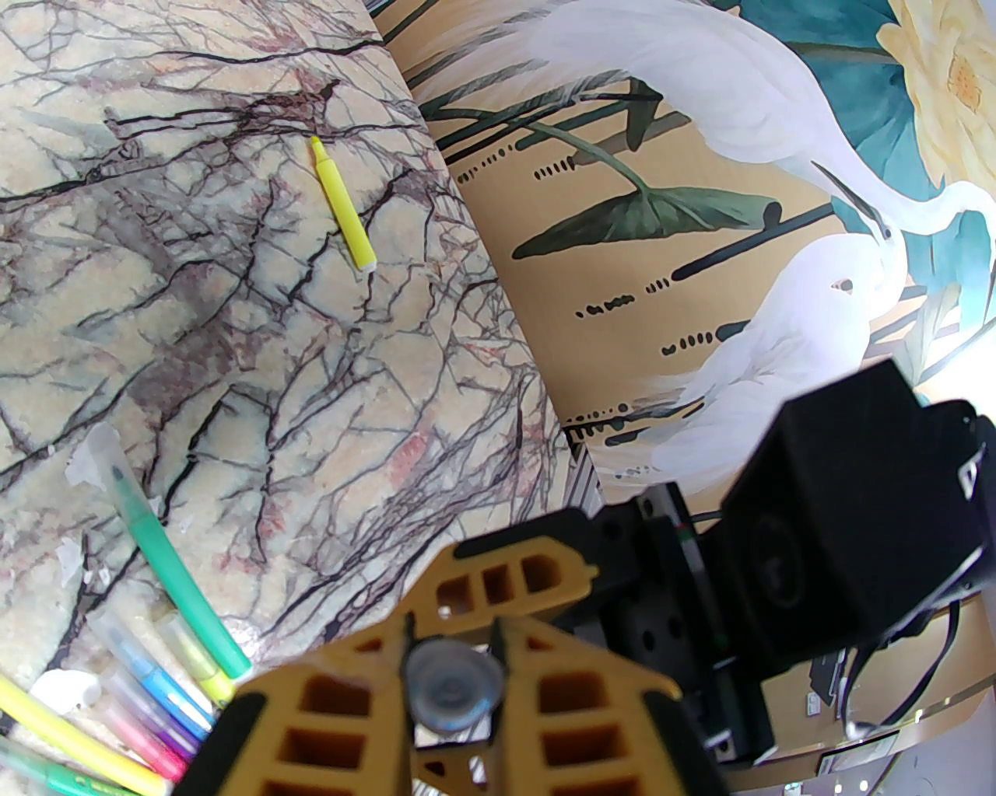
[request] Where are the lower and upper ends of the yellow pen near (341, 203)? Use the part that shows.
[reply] (370, 271) and (312, 136)
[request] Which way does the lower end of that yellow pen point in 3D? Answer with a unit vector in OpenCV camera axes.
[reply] x=0.38, y=0.90, z=0.22
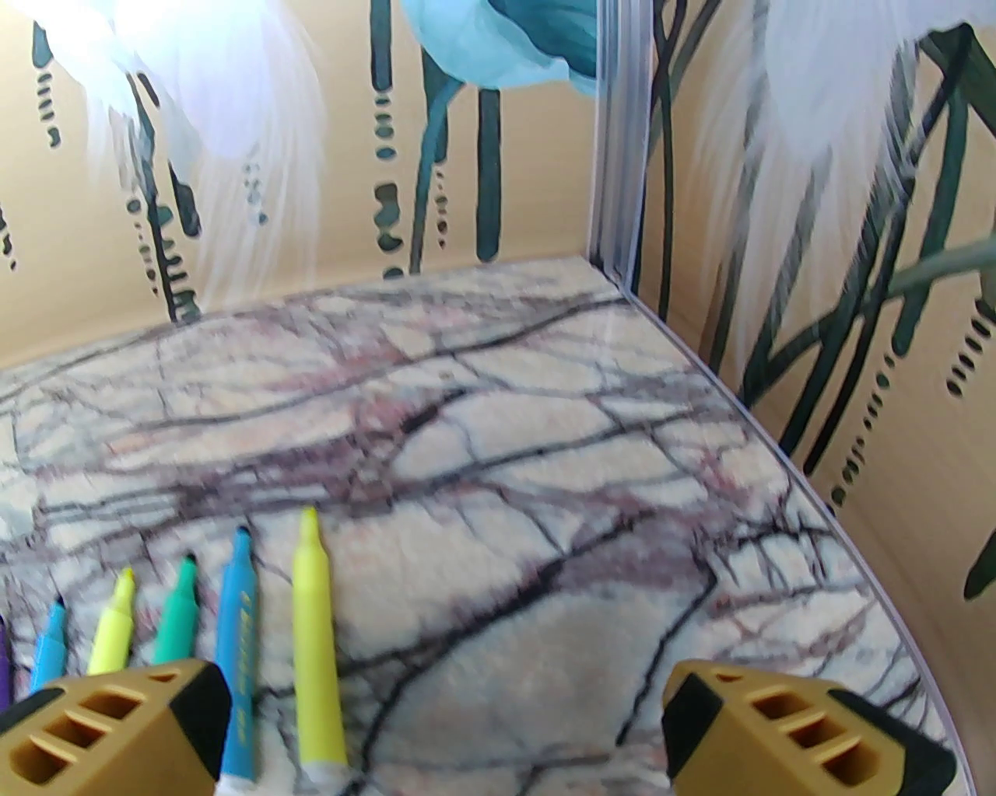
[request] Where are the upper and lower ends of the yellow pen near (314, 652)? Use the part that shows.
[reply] (309, 507) and (327, 791)
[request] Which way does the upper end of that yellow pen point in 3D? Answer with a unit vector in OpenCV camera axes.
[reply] x=-0.26, y=-0.60, z=0.76
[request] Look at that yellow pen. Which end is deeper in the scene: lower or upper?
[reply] upper
